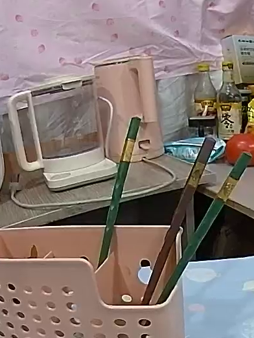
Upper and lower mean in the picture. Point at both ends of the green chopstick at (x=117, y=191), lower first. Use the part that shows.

(x=101, y=266) and (x=136, y=116)

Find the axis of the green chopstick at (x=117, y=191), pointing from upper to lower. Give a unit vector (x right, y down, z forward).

[-0.22, 0.97, -0.07]

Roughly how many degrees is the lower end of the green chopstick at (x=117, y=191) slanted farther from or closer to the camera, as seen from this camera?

1 deg closer.

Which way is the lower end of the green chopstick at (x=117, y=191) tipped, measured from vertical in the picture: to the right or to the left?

Left.

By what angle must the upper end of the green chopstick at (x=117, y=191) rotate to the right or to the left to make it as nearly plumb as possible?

Turn it 20 deg left.

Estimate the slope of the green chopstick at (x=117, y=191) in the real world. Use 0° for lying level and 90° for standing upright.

65 deg.

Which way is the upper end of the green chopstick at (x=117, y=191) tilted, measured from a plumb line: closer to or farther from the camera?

Farther.

